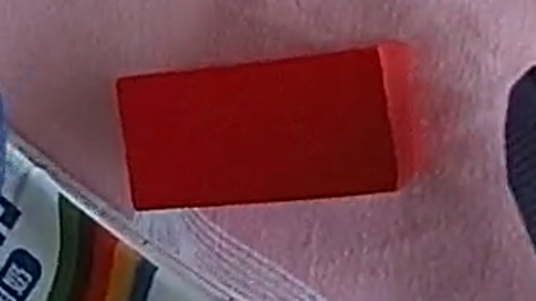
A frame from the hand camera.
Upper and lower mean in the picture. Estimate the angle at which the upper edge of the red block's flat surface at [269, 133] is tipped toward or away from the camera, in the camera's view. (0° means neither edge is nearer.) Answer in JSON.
{"direction": "toward", "degrees": 6}
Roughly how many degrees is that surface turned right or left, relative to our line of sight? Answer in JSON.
{"direction": "left", "degrees": 13}
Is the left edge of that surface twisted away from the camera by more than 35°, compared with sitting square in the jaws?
no
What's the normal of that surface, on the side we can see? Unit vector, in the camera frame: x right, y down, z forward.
[-0.22, 0.12, -0.97]
